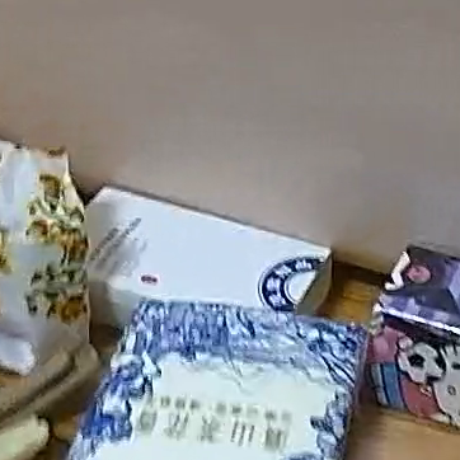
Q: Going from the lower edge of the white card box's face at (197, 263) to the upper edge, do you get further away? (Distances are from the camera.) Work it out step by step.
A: Normal (right, down, forward): [-0.03, -0.80, -0.61]
Result: yes
